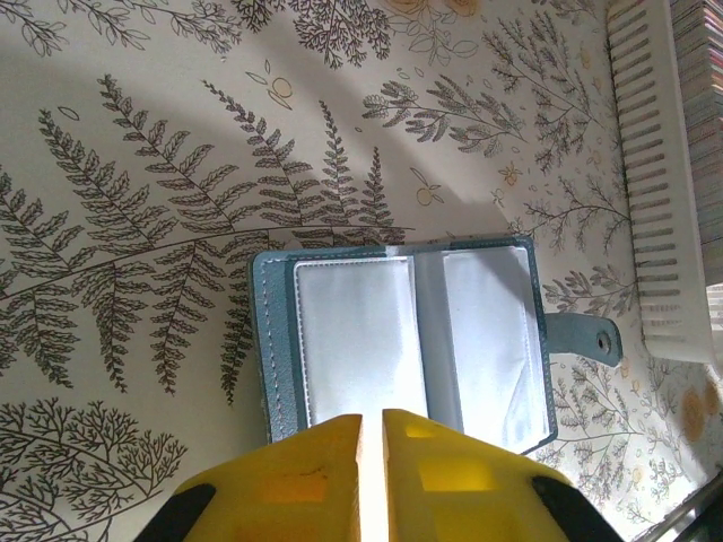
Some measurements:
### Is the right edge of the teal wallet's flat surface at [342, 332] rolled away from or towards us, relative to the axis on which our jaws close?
away from us

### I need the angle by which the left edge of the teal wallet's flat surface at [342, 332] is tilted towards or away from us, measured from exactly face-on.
37 degrees towards us

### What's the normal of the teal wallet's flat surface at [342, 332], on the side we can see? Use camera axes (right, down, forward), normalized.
x=0.64, y=-0.06, z=-0.77

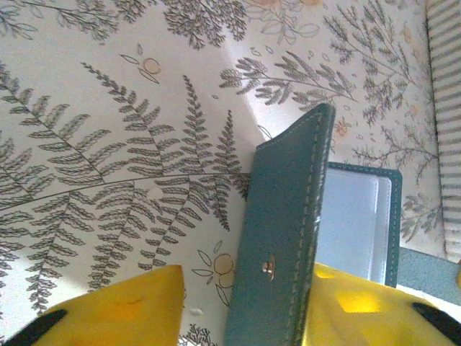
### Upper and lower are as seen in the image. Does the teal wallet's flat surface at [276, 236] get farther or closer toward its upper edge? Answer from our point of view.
farther

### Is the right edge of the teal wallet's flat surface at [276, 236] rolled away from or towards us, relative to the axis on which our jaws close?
towards us

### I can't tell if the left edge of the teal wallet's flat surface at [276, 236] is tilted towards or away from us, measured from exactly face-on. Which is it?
away from us

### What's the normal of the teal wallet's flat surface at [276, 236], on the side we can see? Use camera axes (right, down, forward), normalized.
x=-0.95, y=-0.21, z=-0.21

